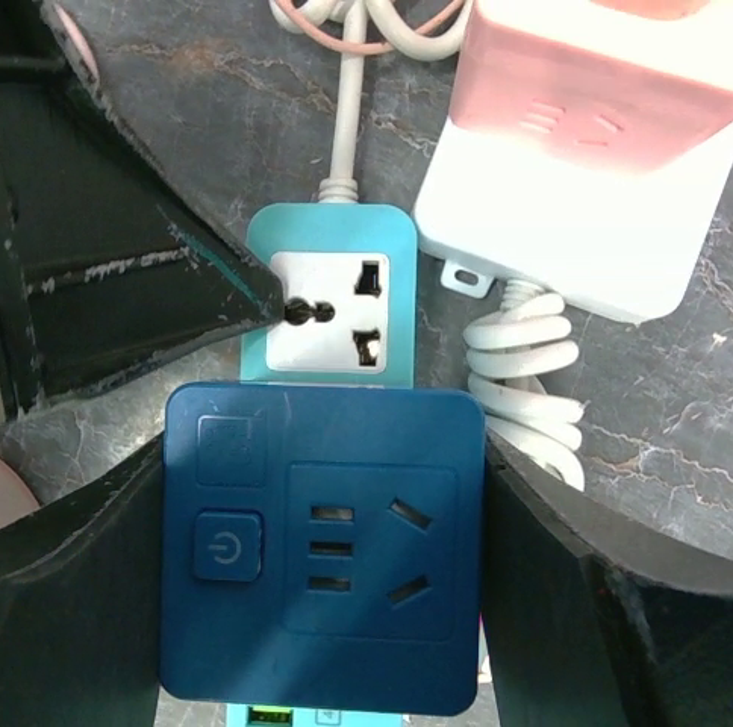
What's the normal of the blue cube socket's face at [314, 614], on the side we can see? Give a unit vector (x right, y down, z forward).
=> x=0.00, y=-0.09, z=-1.00
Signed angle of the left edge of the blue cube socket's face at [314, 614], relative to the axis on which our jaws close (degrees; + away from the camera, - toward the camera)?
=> 3
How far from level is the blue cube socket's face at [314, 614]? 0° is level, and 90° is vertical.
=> 6 degrees.
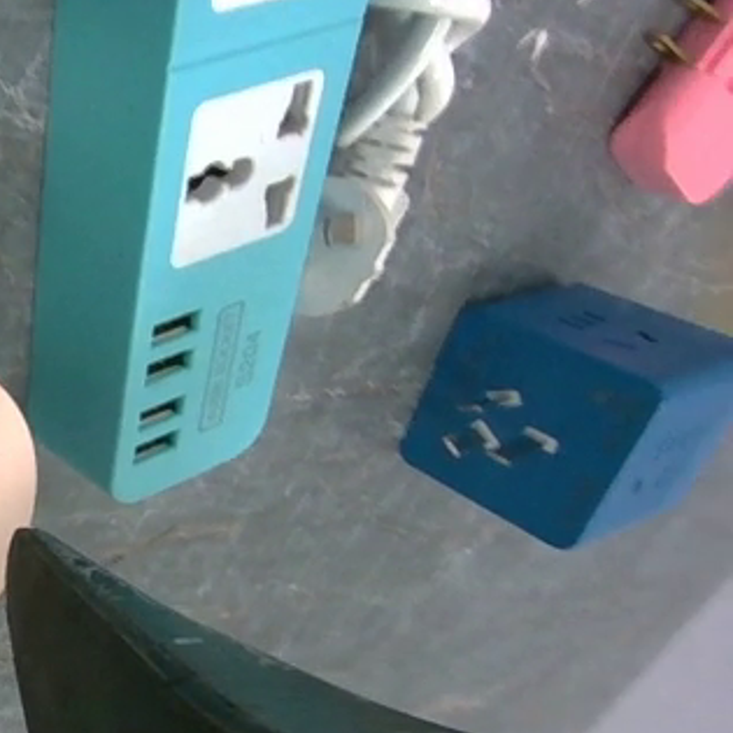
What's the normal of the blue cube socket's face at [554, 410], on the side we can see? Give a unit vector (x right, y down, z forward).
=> x=-0.58, y=0.11, z=-0.81
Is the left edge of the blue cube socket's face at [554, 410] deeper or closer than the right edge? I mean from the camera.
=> Deeper.
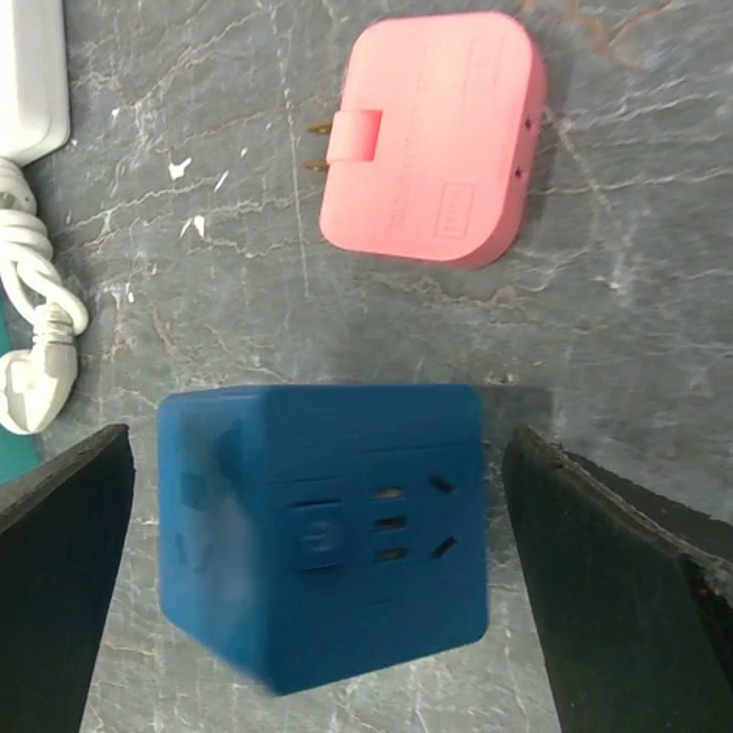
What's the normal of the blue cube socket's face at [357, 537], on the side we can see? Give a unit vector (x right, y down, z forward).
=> x=0.54, y=-0.08, z=-0.84
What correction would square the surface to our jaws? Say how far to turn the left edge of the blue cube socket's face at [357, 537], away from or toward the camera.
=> Turn it away from the camera by 29 degrees.
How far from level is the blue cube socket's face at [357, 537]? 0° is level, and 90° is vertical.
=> 62 degrees.
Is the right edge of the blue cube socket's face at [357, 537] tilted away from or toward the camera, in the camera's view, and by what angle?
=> Away from the camera by 32 degrees.
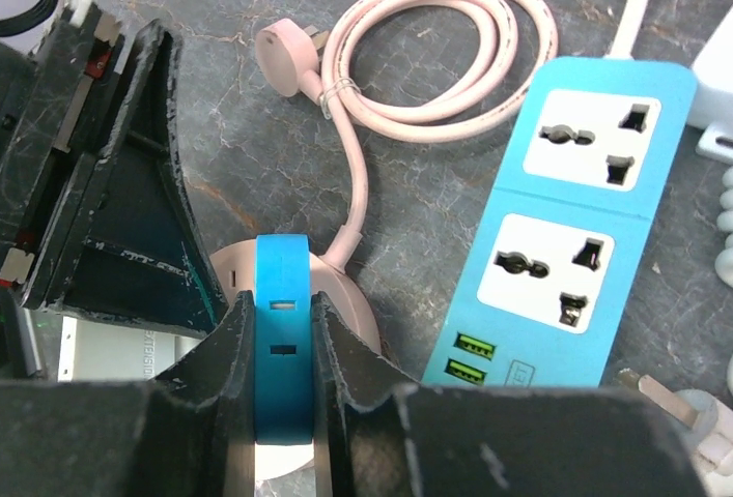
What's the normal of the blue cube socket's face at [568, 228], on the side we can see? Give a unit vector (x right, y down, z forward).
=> x=-0.29, y=-0.27, z=-0.92
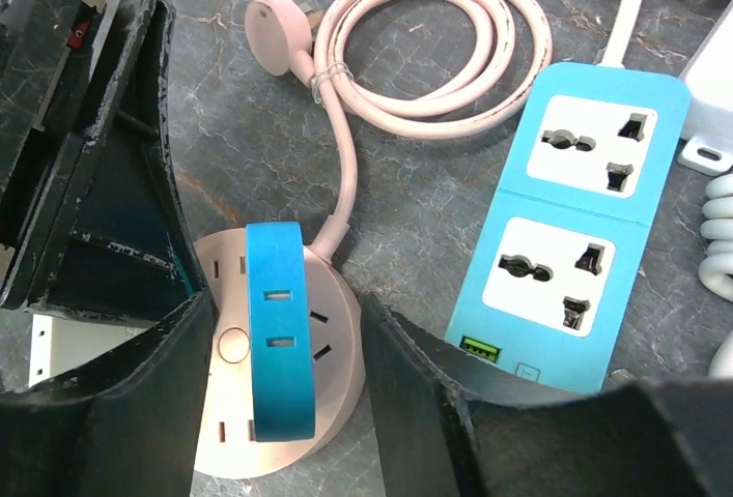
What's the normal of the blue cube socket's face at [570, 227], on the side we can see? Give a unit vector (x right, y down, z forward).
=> x=-0.17, y=-0.25, z=-0.95
